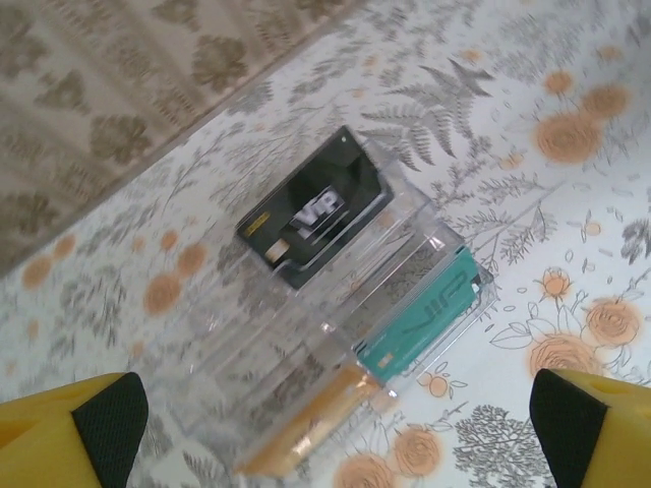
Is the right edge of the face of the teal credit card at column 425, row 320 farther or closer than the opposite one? farther
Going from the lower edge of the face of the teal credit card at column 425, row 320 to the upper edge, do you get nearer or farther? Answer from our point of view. nearer
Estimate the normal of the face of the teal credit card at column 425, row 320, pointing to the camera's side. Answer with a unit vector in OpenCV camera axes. (0.47, 0.41, -0.78)
